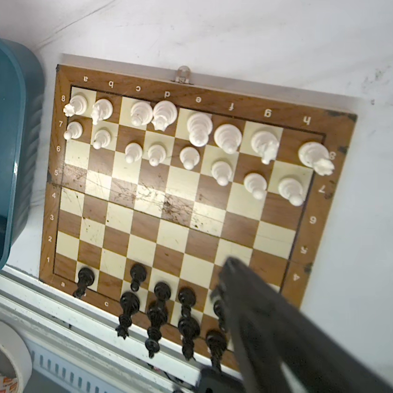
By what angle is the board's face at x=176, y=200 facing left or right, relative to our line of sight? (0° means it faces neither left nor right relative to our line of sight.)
7° left.

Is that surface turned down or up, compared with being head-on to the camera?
Down.

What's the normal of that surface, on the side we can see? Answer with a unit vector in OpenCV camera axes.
(-0.05, 0.43, -0.90)

